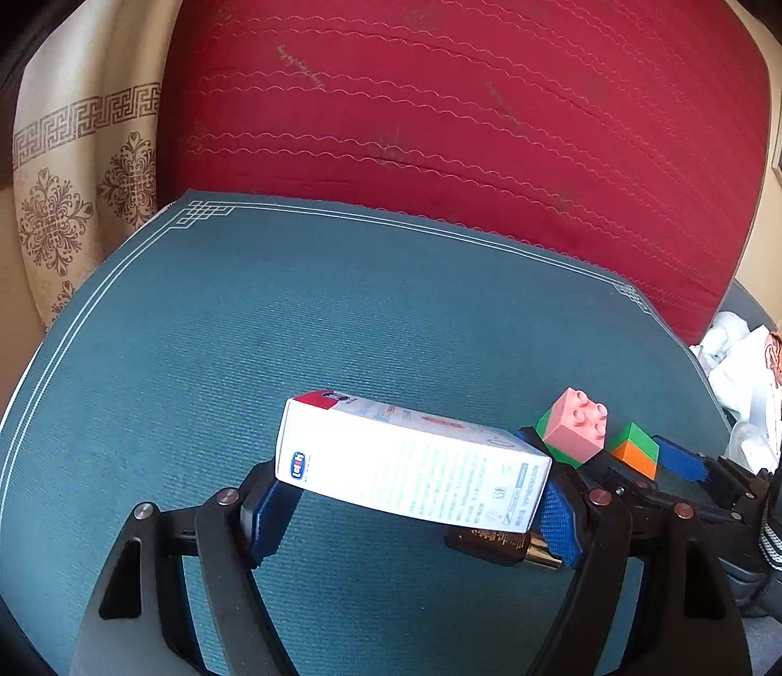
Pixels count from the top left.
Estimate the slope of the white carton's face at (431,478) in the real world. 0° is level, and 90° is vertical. 43 degrees
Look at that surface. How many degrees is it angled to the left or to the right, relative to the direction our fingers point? 0 degrees
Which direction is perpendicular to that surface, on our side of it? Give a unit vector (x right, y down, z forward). [-0.05, -0.13, -0.99]
